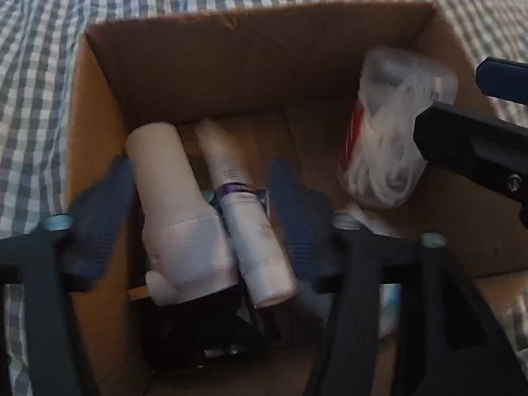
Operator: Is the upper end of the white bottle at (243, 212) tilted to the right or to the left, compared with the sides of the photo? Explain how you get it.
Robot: Ends: upper (208, 120); lower (278, 303)
Result: to the left
